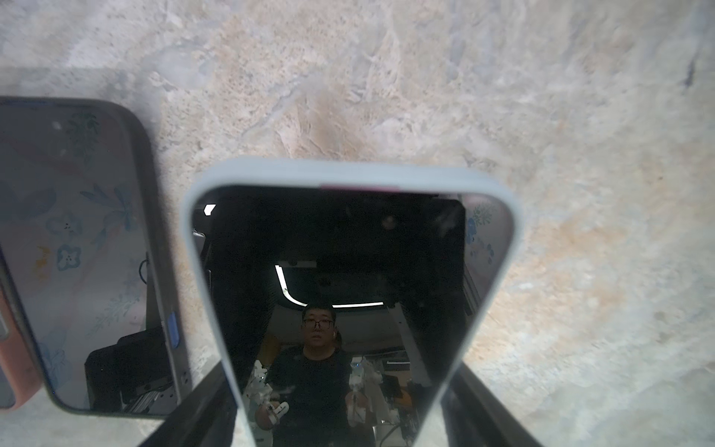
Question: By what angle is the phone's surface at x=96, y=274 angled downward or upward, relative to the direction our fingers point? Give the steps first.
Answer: Normal (right, down, forward): (0.04, 0.31, -0.95)
Fingers: (-0.08, -0.45, 0.89)
Result: Upward by 9 degrees.

